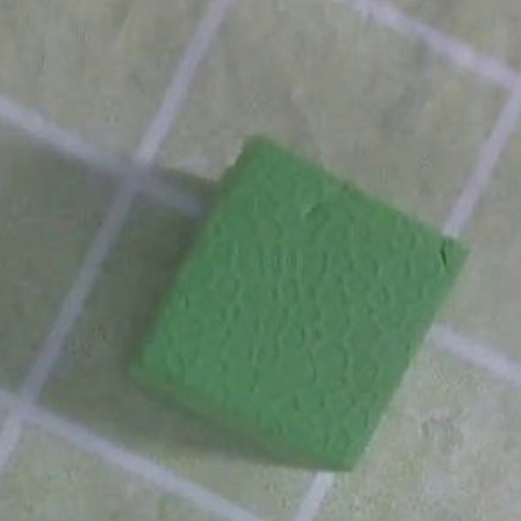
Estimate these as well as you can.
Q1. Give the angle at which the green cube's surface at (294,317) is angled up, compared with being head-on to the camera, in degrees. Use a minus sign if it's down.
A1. 6

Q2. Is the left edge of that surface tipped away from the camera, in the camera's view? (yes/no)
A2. No

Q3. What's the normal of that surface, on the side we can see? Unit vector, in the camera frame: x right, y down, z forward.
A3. x=0.14, y=-0.13, z=-0.98

